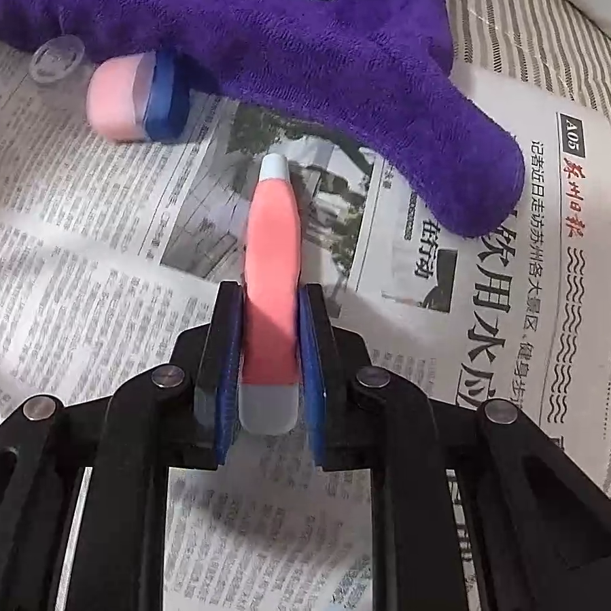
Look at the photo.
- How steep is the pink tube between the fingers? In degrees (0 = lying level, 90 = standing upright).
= 0°
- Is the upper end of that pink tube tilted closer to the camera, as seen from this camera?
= no
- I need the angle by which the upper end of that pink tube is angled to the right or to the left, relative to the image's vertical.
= to the right by 2°
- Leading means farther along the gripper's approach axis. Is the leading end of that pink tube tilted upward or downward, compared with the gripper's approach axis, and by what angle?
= upward by 49°
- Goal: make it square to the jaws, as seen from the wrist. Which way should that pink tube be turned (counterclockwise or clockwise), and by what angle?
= turn it counterclockwise by 2°
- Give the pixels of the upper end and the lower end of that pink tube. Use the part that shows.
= 276,154 and 268,434
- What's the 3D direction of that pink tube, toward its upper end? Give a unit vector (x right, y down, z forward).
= (0.00, -0.98, 0.18)
